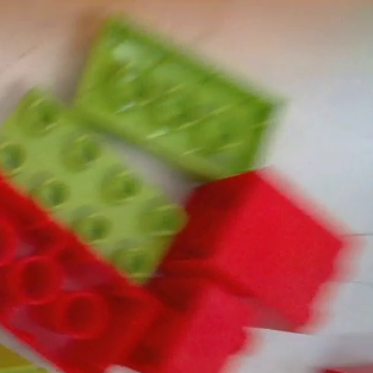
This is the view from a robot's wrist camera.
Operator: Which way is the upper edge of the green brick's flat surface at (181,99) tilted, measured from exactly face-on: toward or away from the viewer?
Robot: away from the viewer
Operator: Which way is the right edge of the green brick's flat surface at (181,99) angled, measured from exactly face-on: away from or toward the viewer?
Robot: away from the viewer
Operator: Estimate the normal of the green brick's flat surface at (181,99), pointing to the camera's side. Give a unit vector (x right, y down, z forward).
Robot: (0.53, -0.13, -0.84)
